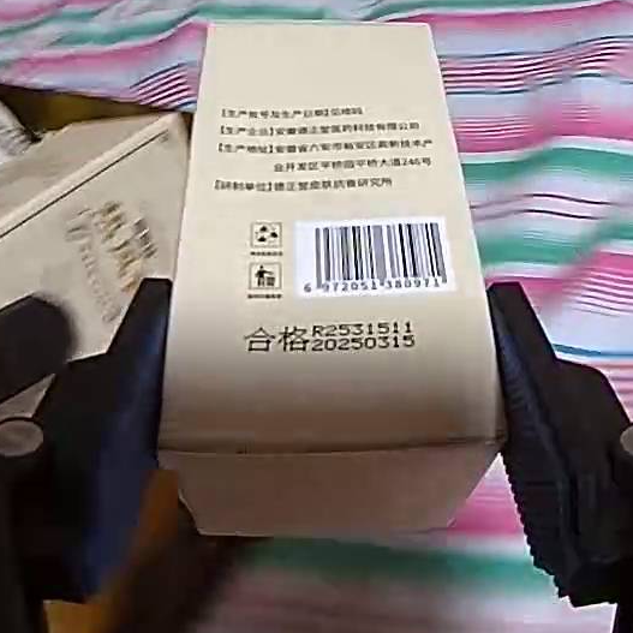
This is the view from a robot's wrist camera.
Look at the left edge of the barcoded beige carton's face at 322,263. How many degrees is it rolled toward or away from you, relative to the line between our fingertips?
Away by 2°
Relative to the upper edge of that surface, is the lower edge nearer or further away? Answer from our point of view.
Nearer
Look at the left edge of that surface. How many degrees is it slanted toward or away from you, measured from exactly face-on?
Away by 2°
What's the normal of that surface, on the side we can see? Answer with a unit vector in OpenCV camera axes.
(-0.03, -0.48, -0.88)
